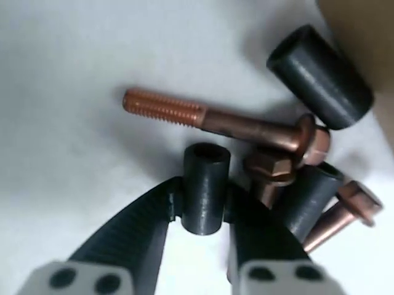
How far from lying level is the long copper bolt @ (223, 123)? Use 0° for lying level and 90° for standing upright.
3°
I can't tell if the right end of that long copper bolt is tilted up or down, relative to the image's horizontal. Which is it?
down
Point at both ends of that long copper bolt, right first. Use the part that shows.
(328, 148) and (123, 98)
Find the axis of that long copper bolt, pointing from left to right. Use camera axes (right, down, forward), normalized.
(0.97, 0.24, -0.01)
